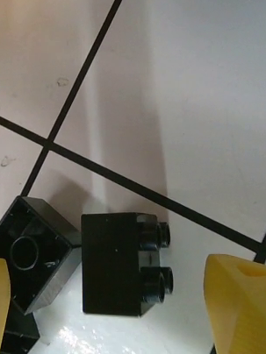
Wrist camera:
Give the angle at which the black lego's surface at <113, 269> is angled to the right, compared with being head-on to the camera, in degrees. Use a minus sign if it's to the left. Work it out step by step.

Normal (right, down, forward): (-0.25, -0.14, -0.96)
Result: -18

